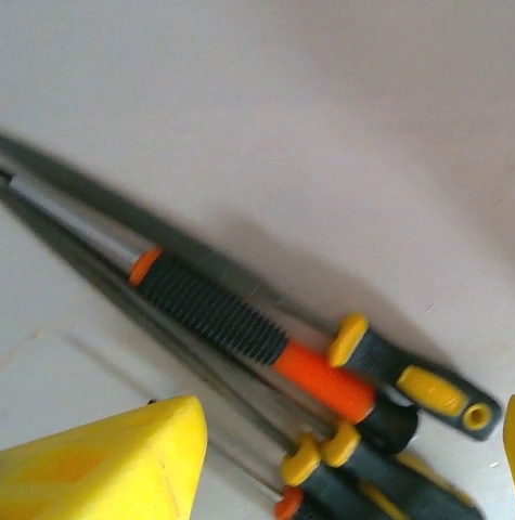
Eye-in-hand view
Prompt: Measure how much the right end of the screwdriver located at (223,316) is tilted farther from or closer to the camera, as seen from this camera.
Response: closer to the camera by 3°

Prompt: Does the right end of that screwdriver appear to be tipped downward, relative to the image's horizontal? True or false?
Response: true

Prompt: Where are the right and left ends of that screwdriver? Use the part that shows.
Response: (411,438) and (1,170)

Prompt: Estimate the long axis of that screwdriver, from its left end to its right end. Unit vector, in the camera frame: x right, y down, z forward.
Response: x=0.82, y=0.57, z=-0.05

